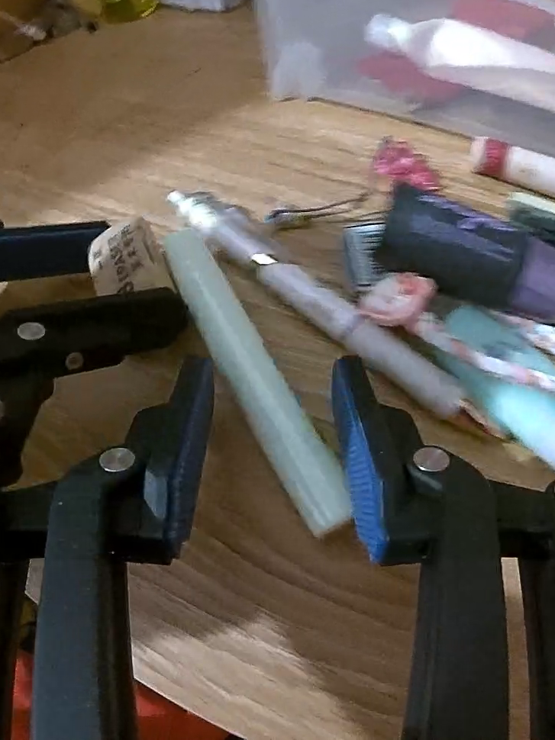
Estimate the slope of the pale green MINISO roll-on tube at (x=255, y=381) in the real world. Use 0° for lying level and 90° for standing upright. 3°
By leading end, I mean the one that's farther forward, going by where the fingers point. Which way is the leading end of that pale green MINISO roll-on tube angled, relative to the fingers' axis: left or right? left
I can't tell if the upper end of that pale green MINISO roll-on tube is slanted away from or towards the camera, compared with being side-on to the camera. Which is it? away
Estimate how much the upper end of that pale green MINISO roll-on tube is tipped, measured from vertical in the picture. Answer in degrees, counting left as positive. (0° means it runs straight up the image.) 30
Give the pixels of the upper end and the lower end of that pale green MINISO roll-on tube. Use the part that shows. (x=173, y=232) and (x=342, y=525)
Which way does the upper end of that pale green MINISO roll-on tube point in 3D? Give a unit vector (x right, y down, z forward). x=-0.48, y=-0.79, z=0.38
